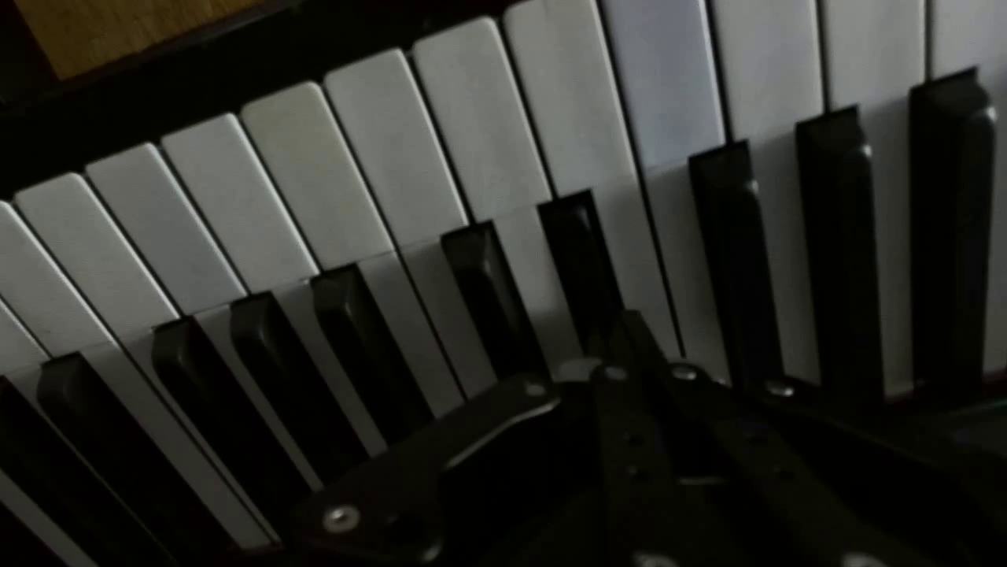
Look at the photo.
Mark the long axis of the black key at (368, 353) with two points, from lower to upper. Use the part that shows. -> (409, 435) and (327, 272)
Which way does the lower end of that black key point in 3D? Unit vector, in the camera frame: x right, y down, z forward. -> x=0.30, y=0.85, z=0.43
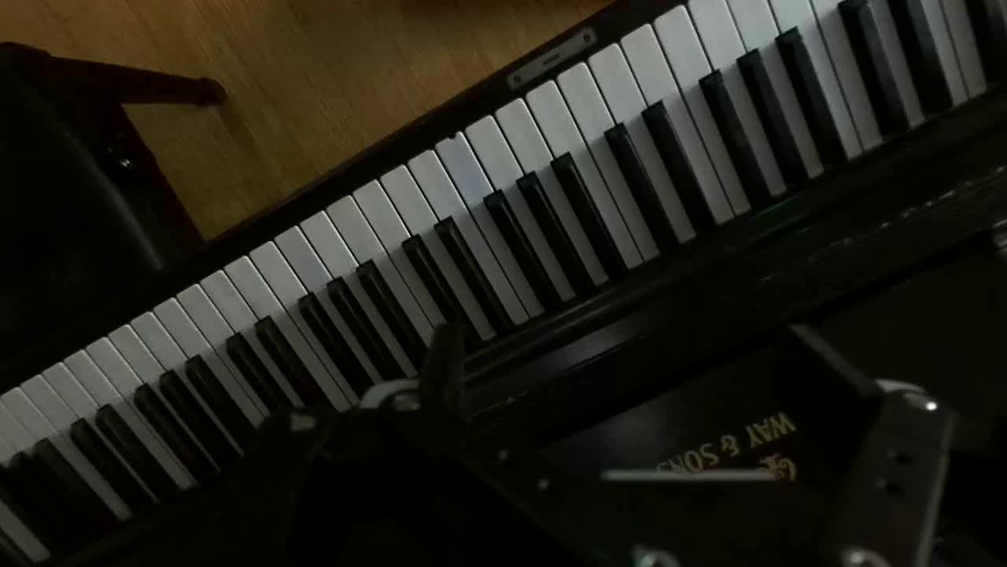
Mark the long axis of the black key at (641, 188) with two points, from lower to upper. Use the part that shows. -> (669, 249) and (613, 126)
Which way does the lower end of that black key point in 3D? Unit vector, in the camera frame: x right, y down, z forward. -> x=0.46, y=0.85, z=0.25
